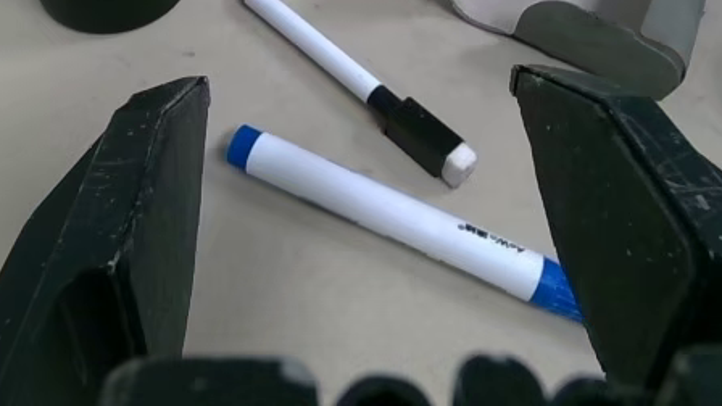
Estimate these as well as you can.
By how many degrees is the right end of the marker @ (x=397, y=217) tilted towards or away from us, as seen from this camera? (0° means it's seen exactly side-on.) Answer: 0°
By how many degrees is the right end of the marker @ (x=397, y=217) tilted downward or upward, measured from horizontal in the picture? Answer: 24° downward
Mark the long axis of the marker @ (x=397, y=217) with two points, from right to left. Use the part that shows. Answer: (x=586, y=303) and (x=231, y=141)
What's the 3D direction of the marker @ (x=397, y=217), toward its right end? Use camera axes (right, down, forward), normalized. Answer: (0.91, 0.40, -0.06)
